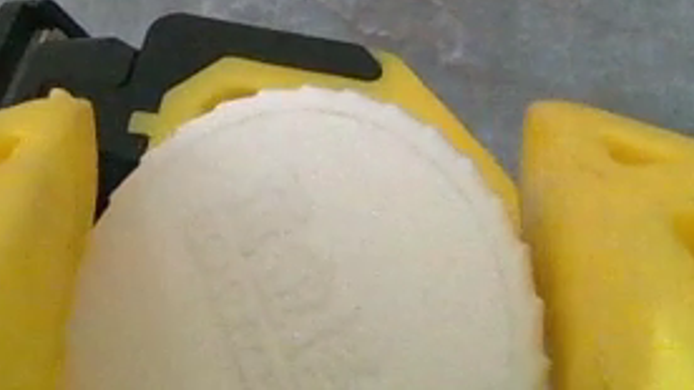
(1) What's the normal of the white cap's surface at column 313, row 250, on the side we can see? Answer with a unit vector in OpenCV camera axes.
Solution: (-0.01, -0.20, -0.98)
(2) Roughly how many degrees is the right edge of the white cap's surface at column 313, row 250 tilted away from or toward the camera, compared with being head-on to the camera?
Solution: 2° toward
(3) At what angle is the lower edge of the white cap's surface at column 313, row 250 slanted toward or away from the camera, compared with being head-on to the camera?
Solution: 9° toward
